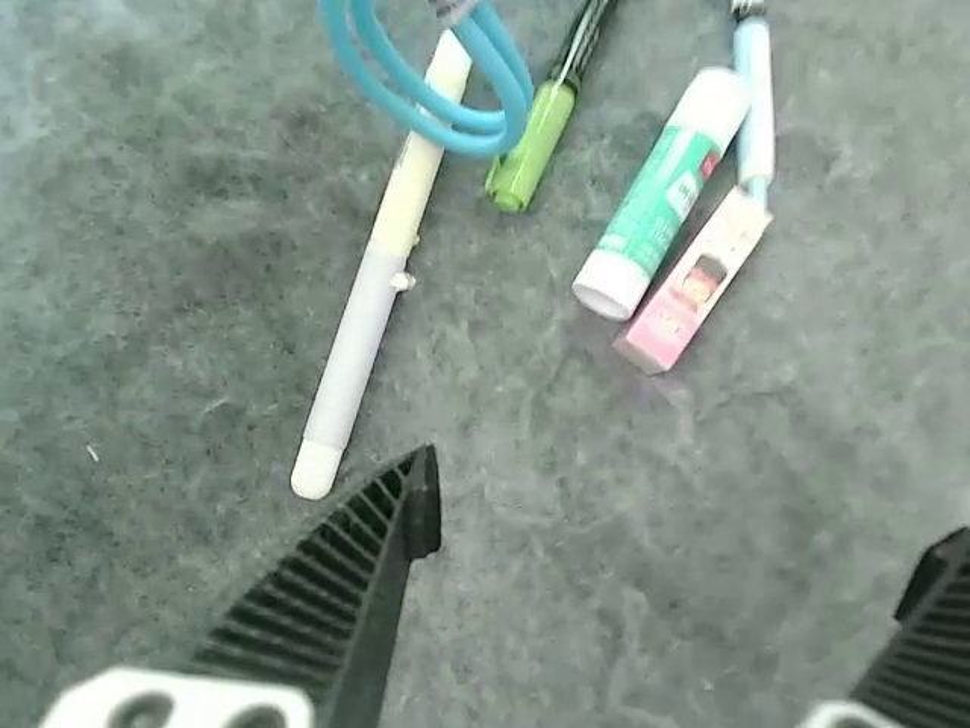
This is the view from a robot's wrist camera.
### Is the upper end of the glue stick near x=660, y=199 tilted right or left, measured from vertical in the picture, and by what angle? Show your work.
Ends: upper x=730, y=70; lower x=598, y=313
Result: 29° right

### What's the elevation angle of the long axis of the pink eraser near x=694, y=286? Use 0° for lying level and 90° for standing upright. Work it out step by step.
Ends: lower x=637, y=366; upper x=755, y=200
Axis, upper to lower (right, down, forward): [-0.59, 0.80, -0.12]
Up: [0.10, -0.13, -0.99]
Result: 3°

